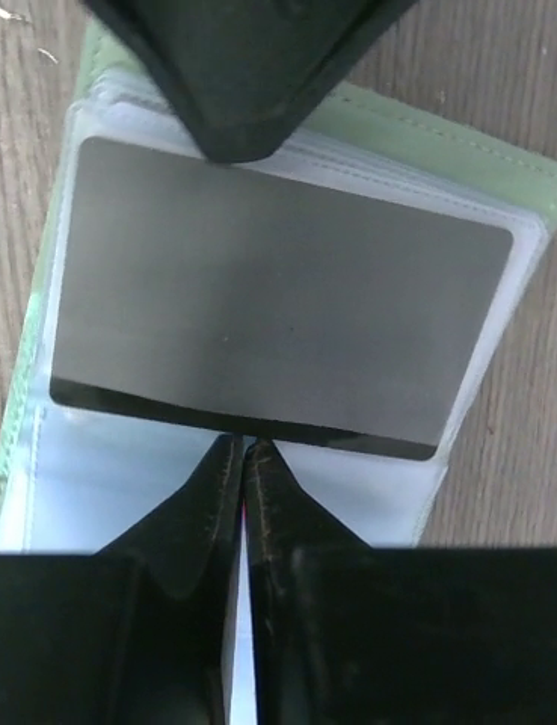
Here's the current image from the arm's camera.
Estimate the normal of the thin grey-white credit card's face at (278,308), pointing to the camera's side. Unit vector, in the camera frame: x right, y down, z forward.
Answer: x=0.15, y=0.32, z=-0.93
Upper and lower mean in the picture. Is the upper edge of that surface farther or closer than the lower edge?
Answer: Closer
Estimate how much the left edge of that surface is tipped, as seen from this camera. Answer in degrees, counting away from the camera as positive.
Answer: -9
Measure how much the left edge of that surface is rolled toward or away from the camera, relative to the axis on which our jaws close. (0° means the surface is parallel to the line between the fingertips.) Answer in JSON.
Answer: {"direction": "toward", "degrees": 6}
